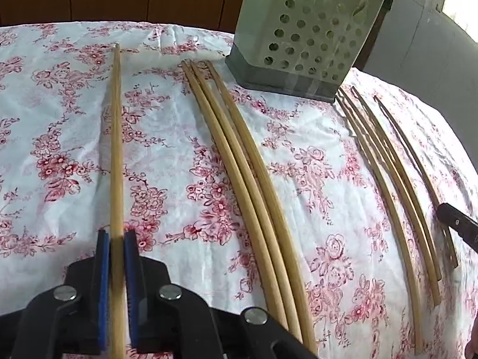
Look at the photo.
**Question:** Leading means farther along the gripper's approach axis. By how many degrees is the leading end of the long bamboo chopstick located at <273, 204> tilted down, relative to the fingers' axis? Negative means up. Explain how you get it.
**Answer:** Ends: upper <206, 60>; lower <309, 356>
Axis, lower to upper (right, down, forward): (-0.29, -0.80, 0.52)
Fingers: (-0.42, -0.29, 0.86)
Result: -37

